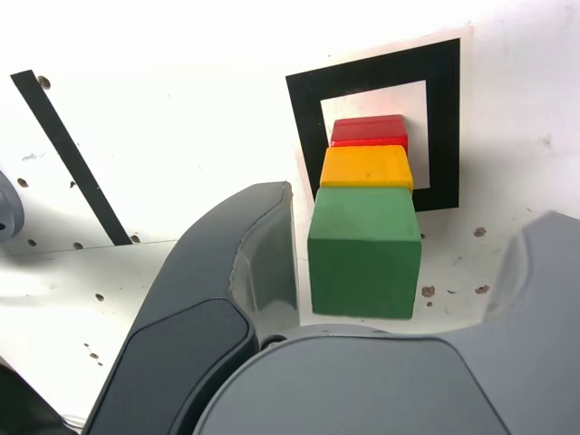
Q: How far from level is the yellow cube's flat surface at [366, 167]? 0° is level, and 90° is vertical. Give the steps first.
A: Normal (right, down, forward): [-0.14, -0.82, -0.56]
Up: [-0.17, 0.54, -0.82]
Result: 87°.
